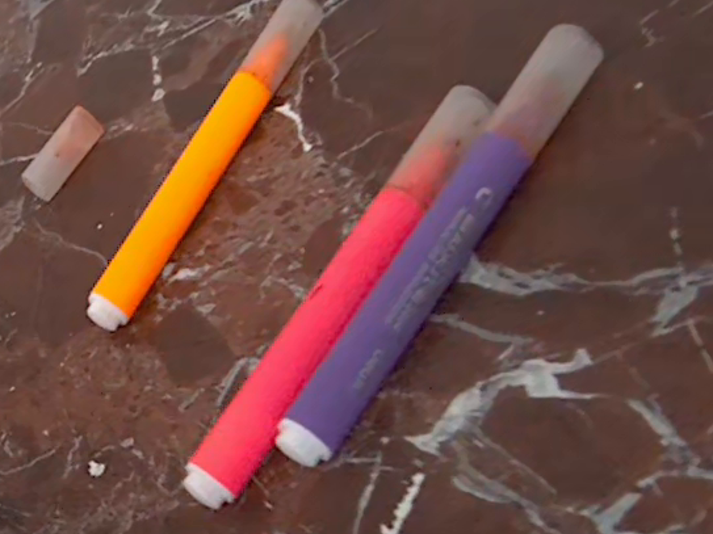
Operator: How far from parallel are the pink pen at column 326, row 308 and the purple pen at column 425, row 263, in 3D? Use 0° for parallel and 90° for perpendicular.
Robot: 1 deg.
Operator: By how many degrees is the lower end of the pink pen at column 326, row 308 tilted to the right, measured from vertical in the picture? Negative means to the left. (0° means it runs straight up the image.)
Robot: -34
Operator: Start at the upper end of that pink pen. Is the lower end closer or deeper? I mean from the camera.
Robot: Closer.
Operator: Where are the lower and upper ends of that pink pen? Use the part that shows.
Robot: column 196, row 499 and column 476, row 90
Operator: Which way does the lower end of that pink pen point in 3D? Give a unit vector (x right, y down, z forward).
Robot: [-0.51, 0.77, -0.39]
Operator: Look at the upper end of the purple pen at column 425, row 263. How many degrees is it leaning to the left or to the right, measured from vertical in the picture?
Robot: Right by 34 deg.
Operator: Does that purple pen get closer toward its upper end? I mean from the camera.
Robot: No.
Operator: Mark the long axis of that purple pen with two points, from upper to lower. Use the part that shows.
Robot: column 583, row 31 and column 293, row 459
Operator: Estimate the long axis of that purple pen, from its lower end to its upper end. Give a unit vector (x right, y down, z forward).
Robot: [0.50, -0.77, 0.40]
